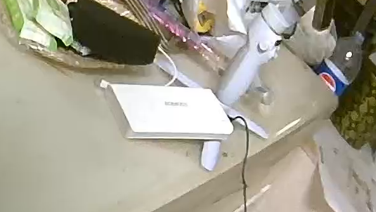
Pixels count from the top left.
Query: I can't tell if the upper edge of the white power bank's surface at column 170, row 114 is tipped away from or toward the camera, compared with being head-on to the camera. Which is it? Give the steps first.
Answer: Normal (right, down, forward): [0.41, -0.68, -0.61]
Result: away
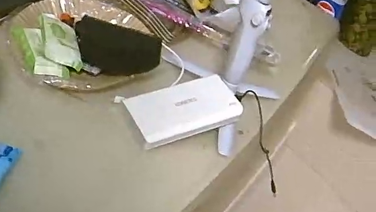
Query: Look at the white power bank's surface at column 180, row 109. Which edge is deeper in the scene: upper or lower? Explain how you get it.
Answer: Normal (right, down, forward): [0.19, -0.69, -0.70]
Result: upper
